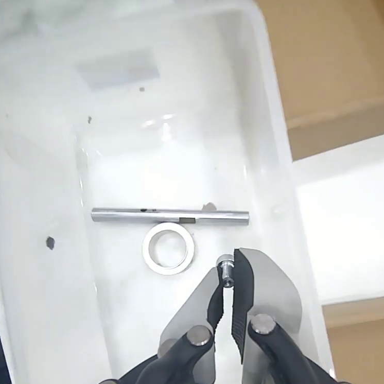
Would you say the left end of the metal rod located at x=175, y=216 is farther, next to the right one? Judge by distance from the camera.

yes

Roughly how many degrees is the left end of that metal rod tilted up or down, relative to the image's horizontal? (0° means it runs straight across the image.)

2 degrees up

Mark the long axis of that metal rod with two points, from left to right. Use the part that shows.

x=91, y=214 and x=249, y=219

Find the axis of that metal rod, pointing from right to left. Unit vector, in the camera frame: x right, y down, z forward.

[-0.98, -0.02, 0.18]

